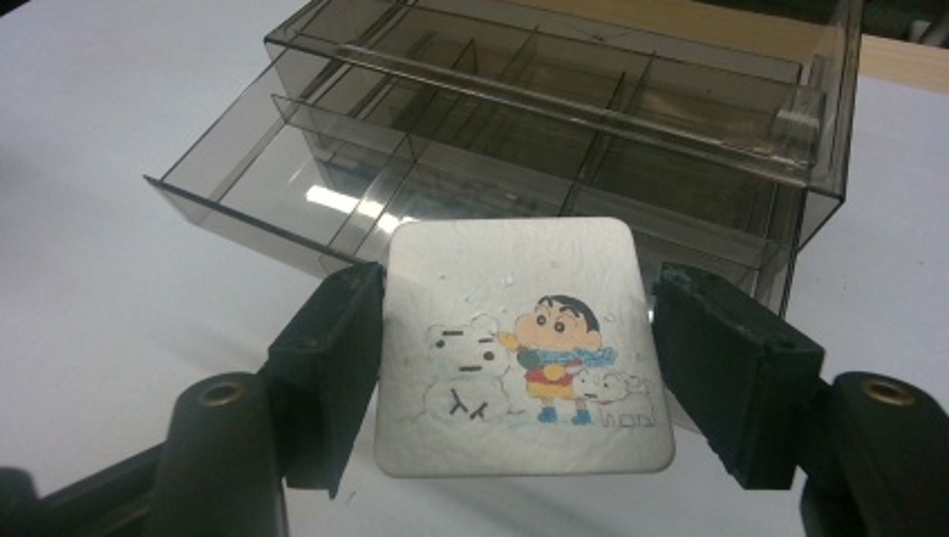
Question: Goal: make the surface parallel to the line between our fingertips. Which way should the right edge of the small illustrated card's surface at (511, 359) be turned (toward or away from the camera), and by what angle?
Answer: turn it 2° away from the camera

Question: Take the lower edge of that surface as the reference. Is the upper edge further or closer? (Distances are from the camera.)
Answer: further

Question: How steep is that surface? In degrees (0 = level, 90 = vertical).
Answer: 7°

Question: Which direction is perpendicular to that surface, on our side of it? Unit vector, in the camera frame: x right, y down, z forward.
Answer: [-0.02, -0.44, -0.90]

